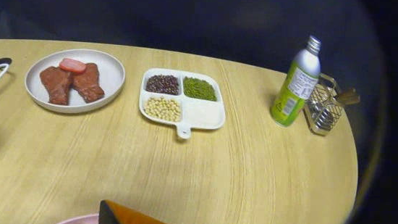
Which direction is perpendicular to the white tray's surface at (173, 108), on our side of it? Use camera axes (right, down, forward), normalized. x=0.25, y=-0.71, z=-0.65
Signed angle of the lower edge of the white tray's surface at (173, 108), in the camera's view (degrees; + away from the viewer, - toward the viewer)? -47
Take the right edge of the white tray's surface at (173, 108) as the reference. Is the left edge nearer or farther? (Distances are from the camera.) nearer
